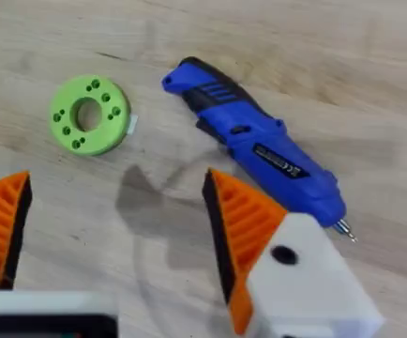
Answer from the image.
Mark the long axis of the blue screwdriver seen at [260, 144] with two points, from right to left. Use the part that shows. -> [356, 240] and [178, 63]
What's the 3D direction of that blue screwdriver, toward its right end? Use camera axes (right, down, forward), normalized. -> (0.67, 0.74, 0.01)
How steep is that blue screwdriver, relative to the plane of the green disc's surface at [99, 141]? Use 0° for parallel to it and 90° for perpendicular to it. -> 1 degree
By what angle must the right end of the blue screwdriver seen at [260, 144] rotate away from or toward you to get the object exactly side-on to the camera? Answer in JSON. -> {"turn": "toward", "degrees": 4}
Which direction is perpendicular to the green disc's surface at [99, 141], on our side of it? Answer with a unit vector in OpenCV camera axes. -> (-0.01, 0.00, -1.00)
